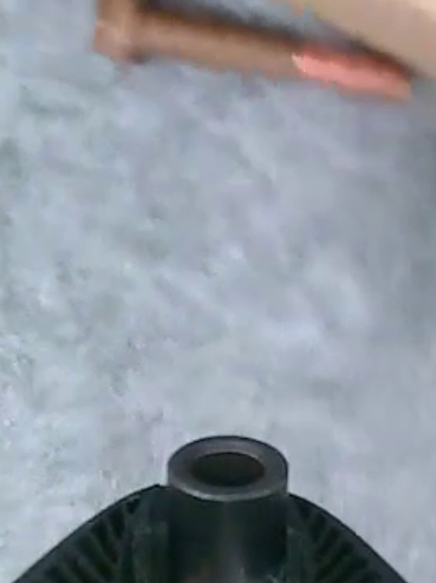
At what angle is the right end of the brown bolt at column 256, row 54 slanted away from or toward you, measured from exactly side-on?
Away by 4°
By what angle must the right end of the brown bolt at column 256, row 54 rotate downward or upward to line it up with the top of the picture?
Turn it up by 9°
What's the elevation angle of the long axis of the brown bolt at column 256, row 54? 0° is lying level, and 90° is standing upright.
5°
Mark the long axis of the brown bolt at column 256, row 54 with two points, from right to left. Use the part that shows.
column 413, row 78 and column 94, row 28
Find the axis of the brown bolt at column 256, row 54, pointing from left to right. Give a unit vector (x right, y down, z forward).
[0.99, 0.11, 0.05]
